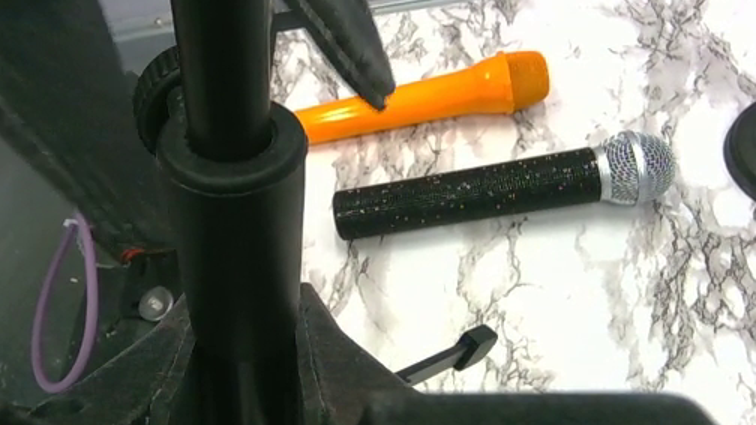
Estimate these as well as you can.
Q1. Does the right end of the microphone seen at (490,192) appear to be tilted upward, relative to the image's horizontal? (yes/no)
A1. yes

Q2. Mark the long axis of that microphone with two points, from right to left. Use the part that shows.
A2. (674,161) and (334,218)

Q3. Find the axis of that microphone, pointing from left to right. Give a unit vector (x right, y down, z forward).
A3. x=0.98, y=-0.16, z=-0.15

